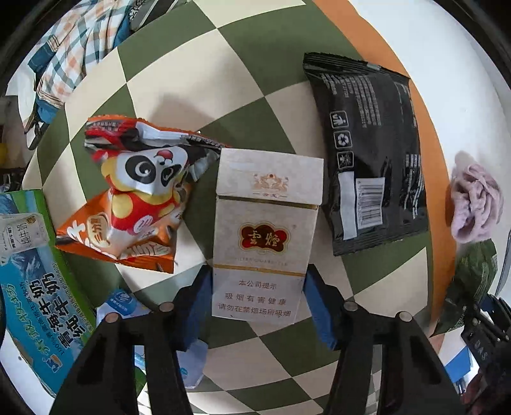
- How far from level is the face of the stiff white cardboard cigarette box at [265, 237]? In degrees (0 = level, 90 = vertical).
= 4 deg
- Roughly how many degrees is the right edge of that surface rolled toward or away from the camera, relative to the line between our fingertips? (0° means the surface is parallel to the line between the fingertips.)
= toward the camera by 2 deg
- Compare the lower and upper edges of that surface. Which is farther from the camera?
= the lower edge
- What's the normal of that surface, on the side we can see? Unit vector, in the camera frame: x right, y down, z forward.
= (-0.04, 0.20, -0.98)
